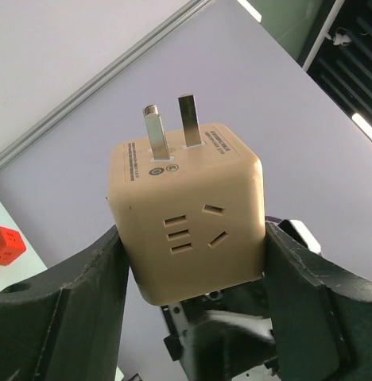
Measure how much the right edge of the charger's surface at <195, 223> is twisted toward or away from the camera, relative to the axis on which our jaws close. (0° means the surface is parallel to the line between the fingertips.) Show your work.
Normal (right, down, forward): x=0.17, y=0.44, z=-0.88
Line between the fingertips: x=1.00, y=-0.01, z=-0.06
Result: 12° away
